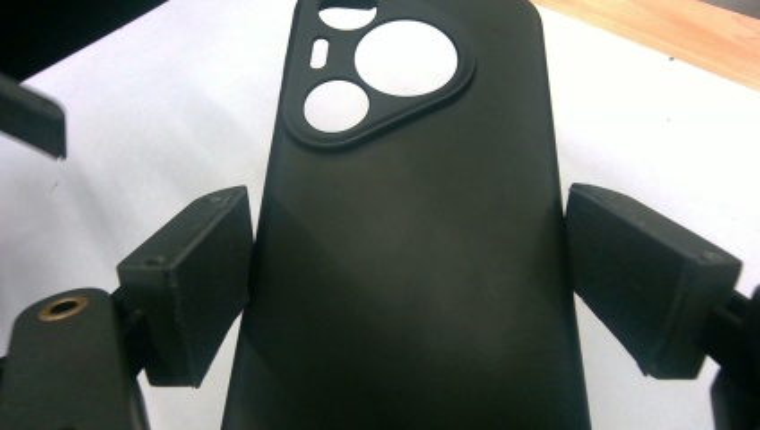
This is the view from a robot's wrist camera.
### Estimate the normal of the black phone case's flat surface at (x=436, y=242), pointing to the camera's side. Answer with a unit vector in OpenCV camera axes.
(-0.04, -0.41, -0.91)

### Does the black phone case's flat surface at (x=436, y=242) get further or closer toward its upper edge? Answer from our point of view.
Further.

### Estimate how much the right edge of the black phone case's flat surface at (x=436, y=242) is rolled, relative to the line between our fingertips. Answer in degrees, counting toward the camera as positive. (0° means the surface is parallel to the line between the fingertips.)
3

